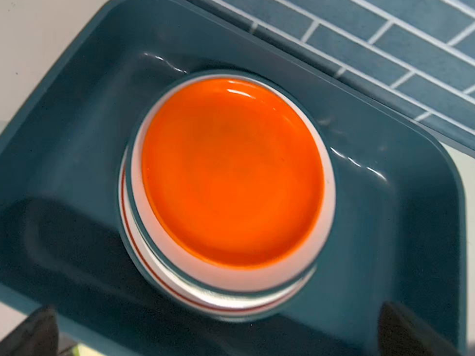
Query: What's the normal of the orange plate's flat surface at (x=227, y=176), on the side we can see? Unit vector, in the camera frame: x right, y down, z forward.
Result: x=0.29, y=-0.28, z=-0.92
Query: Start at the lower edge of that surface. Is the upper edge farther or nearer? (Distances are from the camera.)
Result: farther
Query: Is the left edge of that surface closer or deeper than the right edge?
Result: closer
